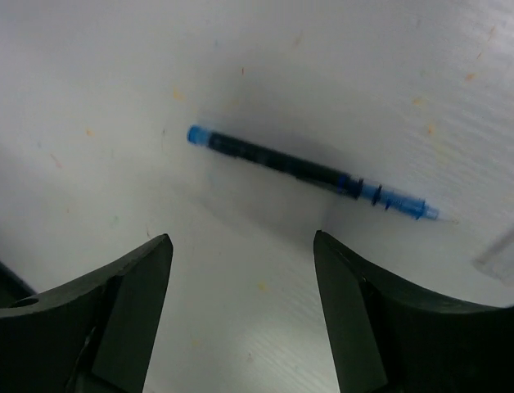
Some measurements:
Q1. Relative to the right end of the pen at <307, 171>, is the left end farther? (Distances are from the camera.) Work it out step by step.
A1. Ends: left <188, 131>; right <438, 215>
Axis, right to left (right, down, forward): [-0.91, -0.34, 0.25]
Result: yes

